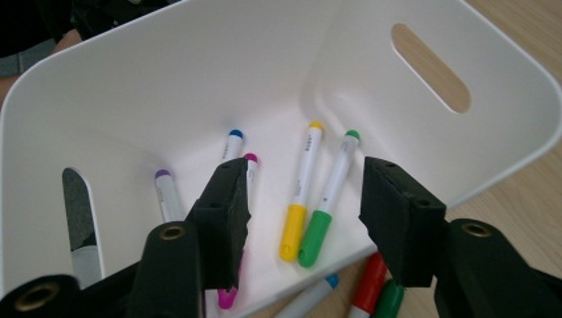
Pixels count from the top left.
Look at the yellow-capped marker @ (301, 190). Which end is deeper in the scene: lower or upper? The upper end.
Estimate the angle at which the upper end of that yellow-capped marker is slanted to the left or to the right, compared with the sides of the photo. To the right by 12°.
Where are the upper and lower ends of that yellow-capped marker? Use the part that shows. (316, 122) and (286, 260)
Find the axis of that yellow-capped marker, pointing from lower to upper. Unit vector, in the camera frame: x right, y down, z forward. [0.23, -0.88, 0.41]
